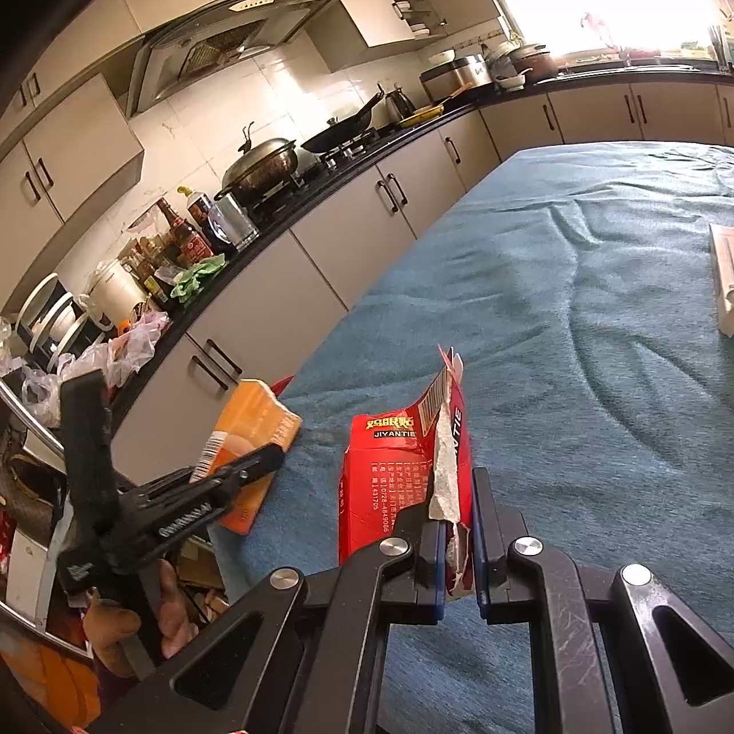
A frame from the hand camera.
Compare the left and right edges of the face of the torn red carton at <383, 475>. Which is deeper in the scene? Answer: Left.
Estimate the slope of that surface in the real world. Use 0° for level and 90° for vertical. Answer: 14 degrees.
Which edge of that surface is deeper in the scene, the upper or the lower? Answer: Upper.
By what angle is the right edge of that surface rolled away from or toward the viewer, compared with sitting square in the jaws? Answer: Toward by 9 degrees.
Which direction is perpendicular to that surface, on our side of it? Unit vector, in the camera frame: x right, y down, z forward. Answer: x=-0.31, y=-0.70, z=-0.64
